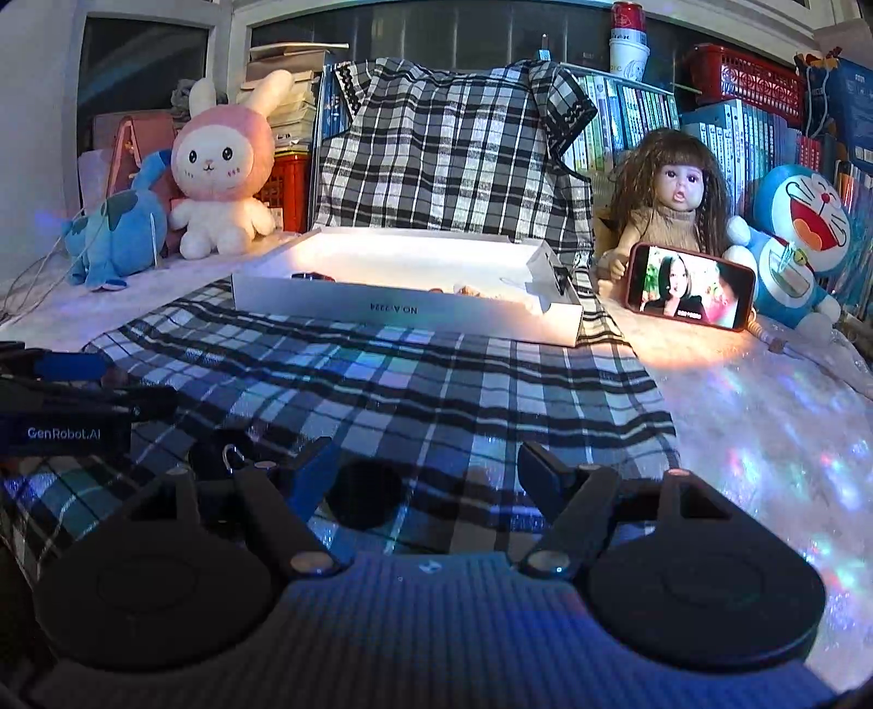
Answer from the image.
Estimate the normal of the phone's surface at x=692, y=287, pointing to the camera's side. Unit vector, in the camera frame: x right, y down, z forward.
x=-0.22, y=0.31, z=-0.93
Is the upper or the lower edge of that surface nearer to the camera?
the upper edge
